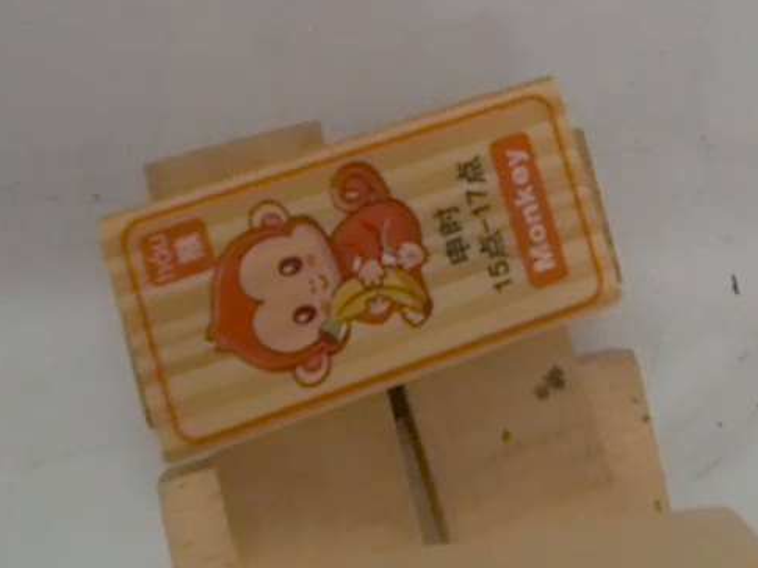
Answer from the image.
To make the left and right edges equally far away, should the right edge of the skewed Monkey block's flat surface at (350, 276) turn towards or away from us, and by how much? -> Turn it 3° towards us
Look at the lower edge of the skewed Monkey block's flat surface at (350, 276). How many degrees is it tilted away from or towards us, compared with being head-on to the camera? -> 1° towards us
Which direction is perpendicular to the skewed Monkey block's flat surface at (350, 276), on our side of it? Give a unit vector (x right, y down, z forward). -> (0.09, -0.01, -1.00)
